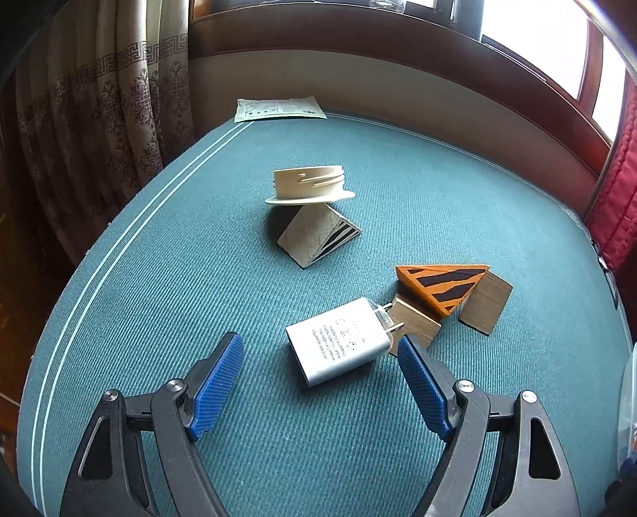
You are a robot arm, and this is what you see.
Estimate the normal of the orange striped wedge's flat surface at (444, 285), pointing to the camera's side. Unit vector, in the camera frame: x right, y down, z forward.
x=-0.32, y=-0.34, z=-0.89
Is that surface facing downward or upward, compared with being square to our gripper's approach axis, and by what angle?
upward by 33°
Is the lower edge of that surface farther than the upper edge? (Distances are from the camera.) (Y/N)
N
